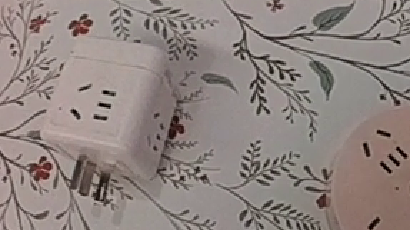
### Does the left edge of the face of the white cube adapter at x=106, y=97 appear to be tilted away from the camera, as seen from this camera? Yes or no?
yes

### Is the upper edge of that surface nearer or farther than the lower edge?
farther

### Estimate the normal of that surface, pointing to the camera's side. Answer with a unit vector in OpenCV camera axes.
[-0.13, -0.36, -0.92]

